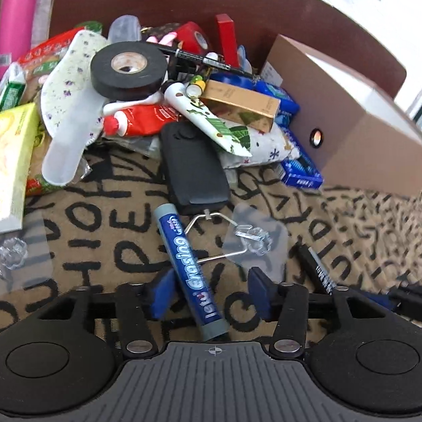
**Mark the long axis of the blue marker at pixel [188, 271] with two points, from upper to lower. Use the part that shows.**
[161, 205] and [217, 336]

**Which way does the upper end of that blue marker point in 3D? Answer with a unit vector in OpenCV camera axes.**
x=-0.40, y=-0.73, z=0.55

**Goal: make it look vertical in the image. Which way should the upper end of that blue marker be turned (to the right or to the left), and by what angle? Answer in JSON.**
{"turn": "right", "degrees": 23}

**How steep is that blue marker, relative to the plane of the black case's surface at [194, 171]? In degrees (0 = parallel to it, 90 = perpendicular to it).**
19°

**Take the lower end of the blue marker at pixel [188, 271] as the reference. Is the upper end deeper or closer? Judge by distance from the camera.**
deeper

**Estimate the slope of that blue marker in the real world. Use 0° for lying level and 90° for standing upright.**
4°

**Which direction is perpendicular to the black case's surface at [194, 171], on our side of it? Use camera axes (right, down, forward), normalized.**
x=0.30, y=-0.38, z=-0.87

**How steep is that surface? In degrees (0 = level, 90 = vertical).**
16°

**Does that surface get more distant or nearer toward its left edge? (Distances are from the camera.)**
nearer

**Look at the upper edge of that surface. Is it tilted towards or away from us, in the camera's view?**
away

